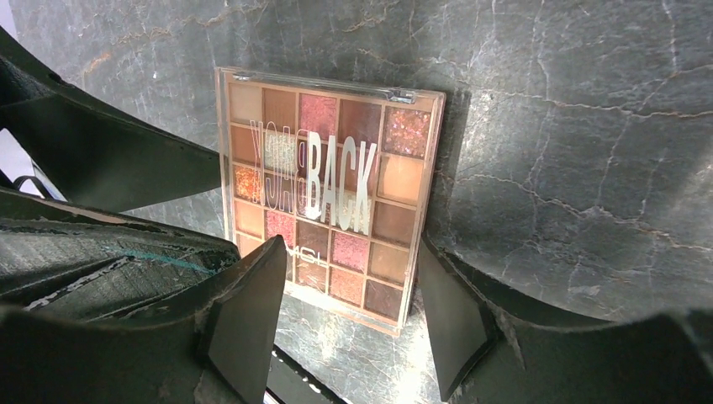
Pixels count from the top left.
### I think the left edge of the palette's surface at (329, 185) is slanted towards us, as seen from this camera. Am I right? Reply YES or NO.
NO

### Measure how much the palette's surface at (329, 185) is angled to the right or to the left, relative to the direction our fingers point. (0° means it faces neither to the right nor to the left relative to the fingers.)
to the left by 30°

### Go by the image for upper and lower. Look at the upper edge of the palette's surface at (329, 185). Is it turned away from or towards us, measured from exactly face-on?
towards us

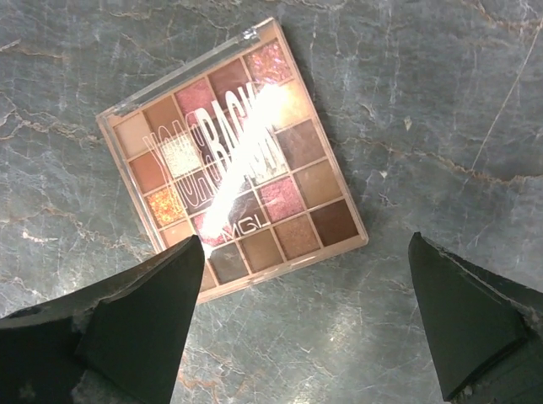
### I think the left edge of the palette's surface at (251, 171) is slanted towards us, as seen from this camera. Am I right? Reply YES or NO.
NO

